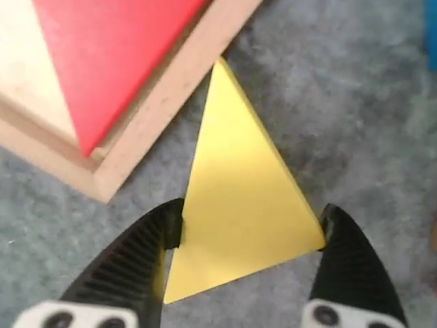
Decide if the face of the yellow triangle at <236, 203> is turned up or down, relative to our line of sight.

Down.

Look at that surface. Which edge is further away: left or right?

Left.

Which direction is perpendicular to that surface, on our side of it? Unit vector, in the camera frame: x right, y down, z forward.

x=-0.25, y=0.41, z=-0.88

